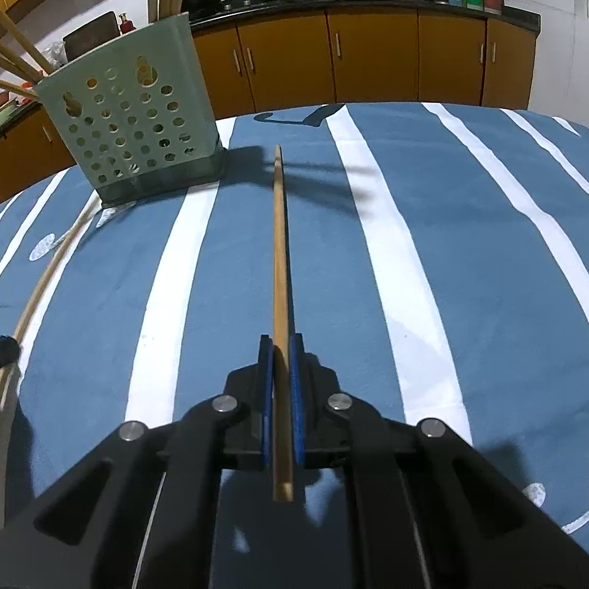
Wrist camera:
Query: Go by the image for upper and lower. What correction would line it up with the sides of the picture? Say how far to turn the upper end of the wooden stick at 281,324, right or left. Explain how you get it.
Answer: Ends: upper 278,145; lower 284,501
Result: Turn it 1° right.
